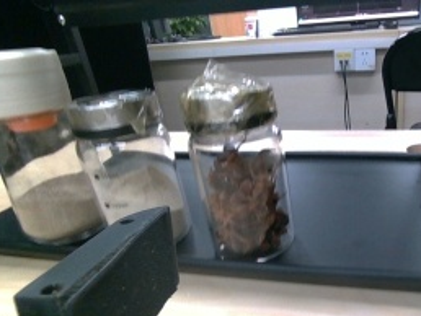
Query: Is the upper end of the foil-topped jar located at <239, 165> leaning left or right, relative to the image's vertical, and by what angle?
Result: 9 degrees left.
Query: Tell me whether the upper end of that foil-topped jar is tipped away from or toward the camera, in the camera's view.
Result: Toward the camera.
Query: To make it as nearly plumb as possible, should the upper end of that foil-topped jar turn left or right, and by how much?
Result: 0 degrees.
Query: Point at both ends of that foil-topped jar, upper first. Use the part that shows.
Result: <222, 61> and <255, 262>
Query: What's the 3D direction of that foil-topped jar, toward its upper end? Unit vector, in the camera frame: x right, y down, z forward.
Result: (-0.17, -0.94, -0.30)
